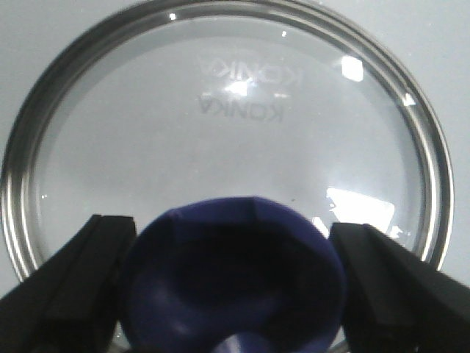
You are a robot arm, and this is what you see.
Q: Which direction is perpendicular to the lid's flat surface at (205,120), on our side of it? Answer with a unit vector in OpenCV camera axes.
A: x=0.02, y=0.27, z=-0.96
